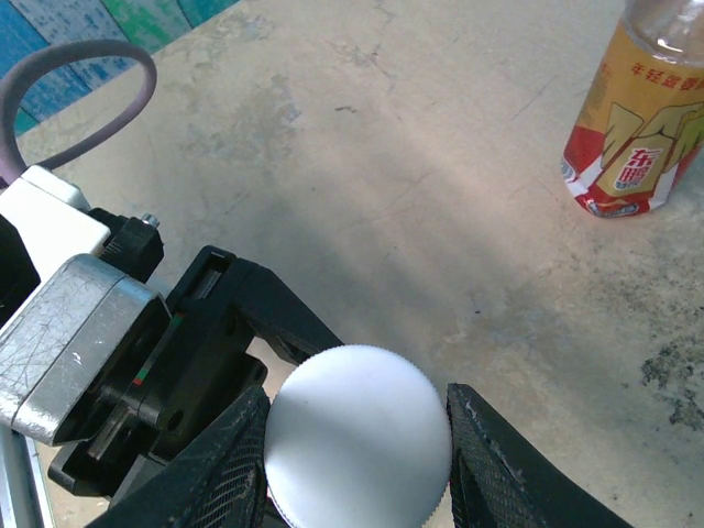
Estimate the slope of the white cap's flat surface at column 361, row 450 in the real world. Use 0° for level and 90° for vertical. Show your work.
Normal (right, down, forward): x=0.01, y=-0.30, z=-0.95
Up: x=-0.19, y=-0.43, z=-0.88
Result: 15 deg.
